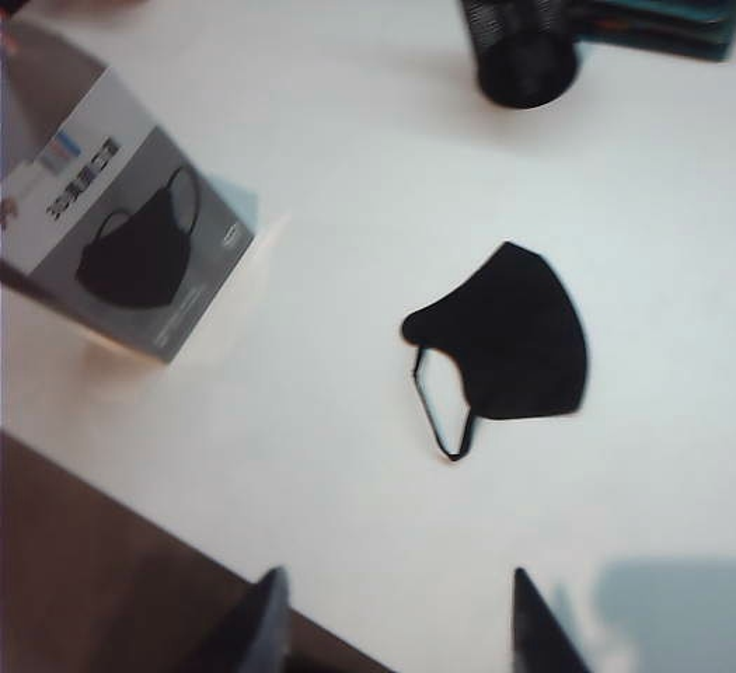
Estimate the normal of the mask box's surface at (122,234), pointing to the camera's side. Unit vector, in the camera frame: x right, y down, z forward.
[0.79, 0.35, -0.49]

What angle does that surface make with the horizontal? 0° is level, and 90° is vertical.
89 degrees

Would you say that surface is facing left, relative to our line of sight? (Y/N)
N

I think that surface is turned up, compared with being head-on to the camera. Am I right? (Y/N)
N

